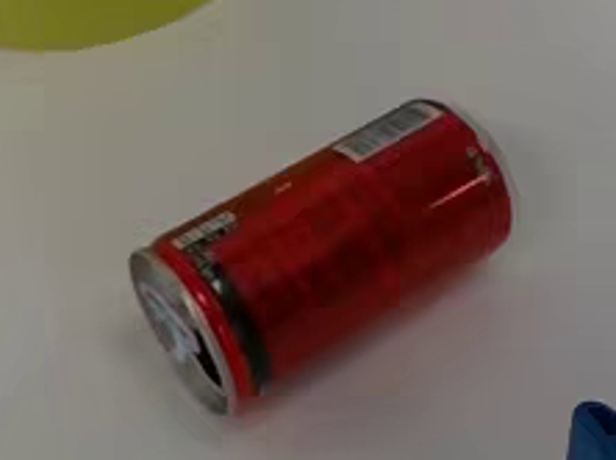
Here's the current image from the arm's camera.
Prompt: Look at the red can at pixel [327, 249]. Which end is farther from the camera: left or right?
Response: right

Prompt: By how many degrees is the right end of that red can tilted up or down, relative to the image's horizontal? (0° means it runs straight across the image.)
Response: 32 degrees up

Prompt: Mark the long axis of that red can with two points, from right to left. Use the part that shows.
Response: [491, 146] and [166, 351]

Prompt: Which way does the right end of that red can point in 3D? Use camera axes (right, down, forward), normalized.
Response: x=0.78, y=-0.49, z=0.39

